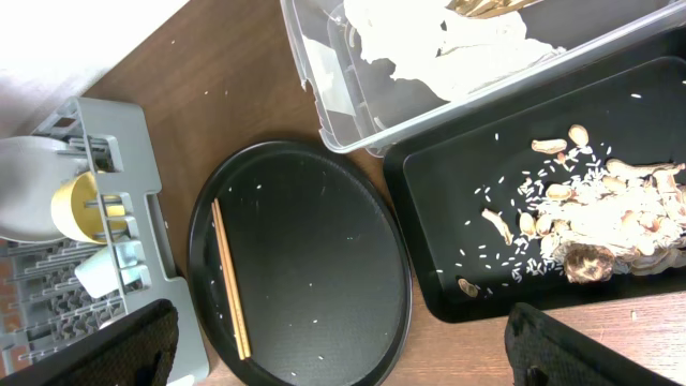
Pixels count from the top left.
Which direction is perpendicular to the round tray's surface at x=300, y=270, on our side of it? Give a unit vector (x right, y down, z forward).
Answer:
x=-0.46, y=0.05, z=-0.89
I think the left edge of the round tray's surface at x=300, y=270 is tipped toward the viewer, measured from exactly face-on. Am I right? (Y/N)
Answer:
N
